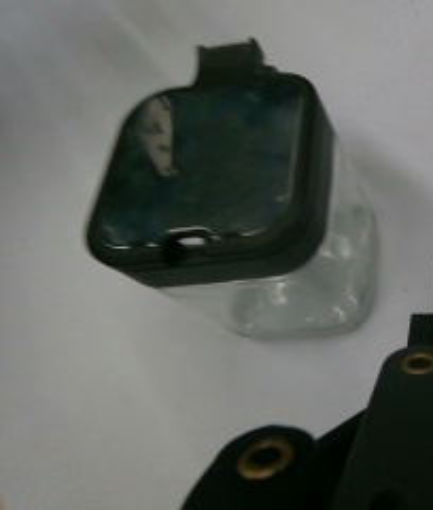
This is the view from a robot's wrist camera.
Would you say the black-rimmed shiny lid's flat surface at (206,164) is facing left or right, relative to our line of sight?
Left.
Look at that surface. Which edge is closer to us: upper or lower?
The lower edge.
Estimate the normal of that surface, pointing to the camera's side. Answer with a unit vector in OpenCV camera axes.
x=-0.48, y=-0.43, z=-0.76
